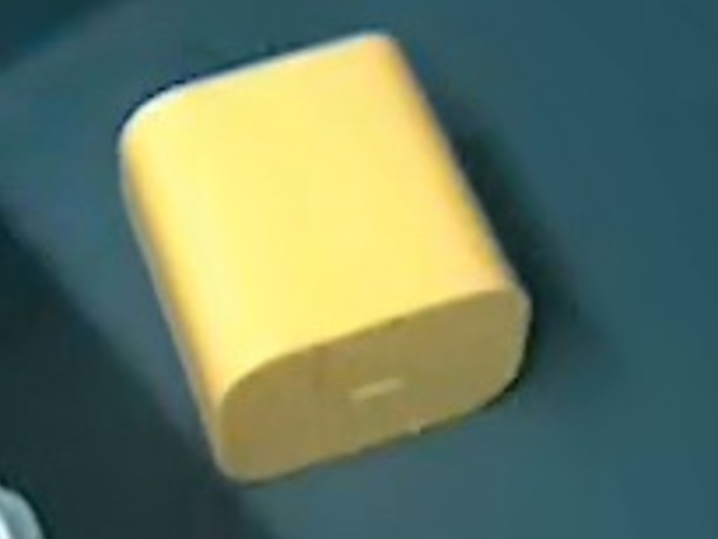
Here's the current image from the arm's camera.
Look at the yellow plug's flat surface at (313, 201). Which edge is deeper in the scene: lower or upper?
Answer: upper
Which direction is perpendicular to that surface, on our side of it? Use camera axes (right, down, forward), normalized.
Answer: x=0.02, y=-0.52, z=-0.85
